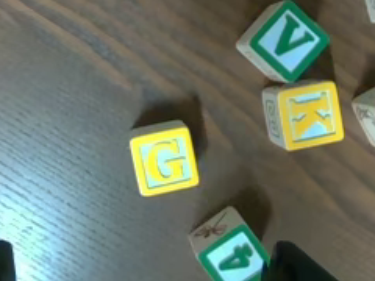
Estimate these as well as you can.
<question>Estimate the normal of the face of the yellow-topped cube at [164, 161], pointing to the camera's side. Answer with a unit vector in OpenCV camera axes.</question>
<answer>[0.12, 0.16, -0.98]</answer>
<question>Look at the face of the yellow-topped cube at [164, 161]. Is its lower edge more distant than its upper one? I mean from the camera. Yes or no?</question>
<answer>yes</answer>
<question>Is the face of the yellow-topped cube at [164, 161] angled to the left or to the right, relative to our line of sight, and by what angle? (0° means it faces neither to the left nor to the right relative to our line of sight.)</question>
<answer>right by 4°</answer>
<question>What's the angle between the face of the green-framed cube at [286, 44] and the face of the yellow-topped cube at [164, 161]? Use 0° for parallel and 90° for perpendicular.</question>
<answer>1°</answer>
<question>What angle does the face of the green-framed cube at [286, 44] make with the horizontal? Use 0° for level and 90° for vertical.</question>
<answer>1°</answer>
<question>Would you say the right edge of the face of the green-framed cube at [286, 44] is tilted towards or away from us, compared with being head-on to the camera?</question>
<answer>away</answer>
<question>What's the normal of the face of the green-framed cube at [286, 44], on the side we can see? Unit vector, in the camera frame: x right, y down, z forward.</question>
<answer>[0.12, 0.15, -0.98]</answer>
